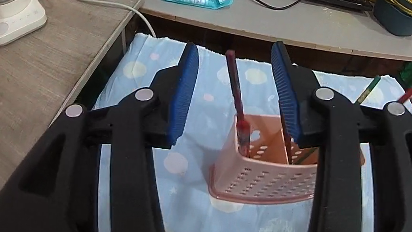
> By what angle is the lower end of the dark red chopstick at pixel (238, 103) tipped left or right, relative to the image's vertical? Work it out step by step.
Ends: lower (248, 155); upper (229, 49)
Result: 10 degrees right
